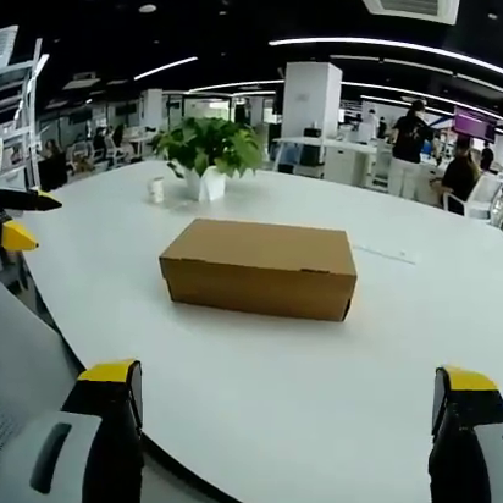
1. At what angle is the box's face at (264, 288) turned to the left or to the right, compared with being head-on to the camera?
12° to the left
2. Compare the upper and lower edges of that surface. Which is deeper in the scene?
the lower edge
